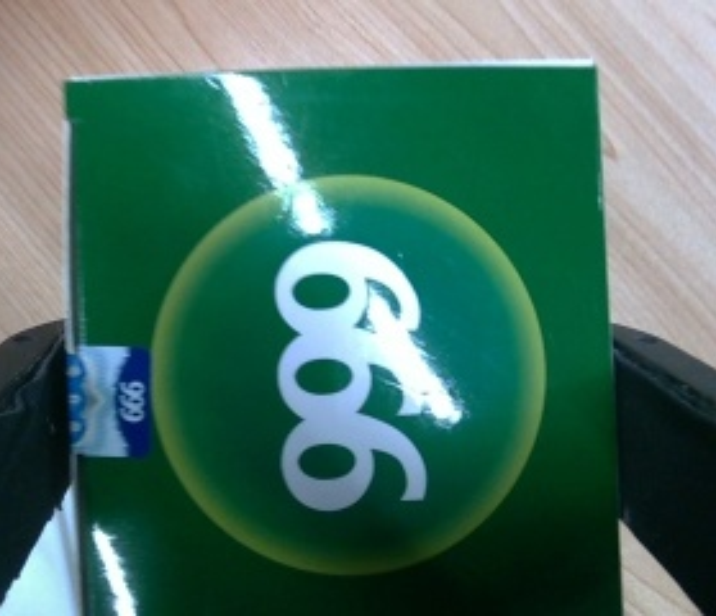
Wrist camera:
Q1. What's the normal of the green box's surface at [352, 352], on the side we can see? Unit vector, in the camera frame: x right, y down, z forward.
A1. [0.13, 0.00, -0.99]

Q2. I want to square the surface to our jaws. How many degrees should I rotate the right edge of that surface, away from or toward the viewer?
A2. Turn it away from the viewer by 1 degree

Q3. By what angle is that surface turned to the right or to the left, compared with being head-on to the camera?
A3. Right by 7 degrees

